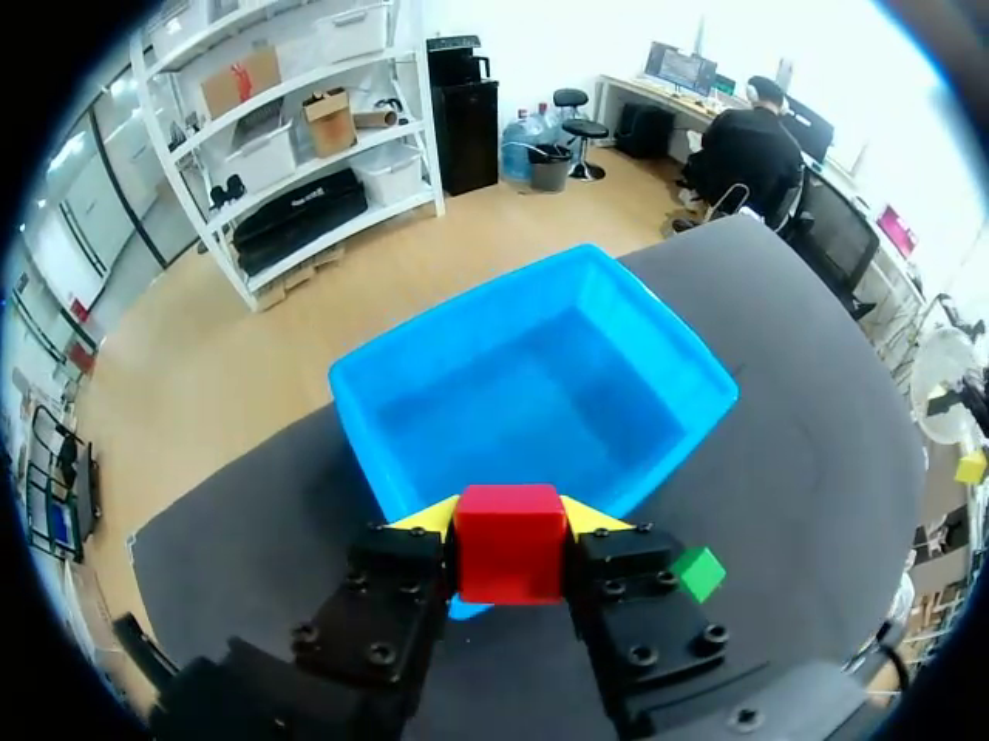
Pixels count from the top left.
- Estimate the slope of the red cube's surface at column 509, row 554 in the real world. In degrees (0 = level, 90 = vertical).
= 21 deg
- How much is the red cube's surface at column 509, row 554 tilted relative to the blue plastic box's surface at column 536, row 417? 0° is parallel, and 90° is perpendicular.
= 20 deg
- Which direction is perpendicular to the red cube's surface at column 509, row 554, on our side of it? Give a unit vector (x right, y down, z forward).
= x=-0.03, y=-0.17, z=-0.99
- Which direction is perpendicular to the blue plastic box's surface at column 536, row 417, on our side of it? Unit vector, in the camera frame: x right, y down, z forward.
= x=-0.01, y=-0.50, z=-0.87
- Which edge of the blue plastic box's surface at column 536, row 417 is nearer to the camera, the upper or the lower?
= lower
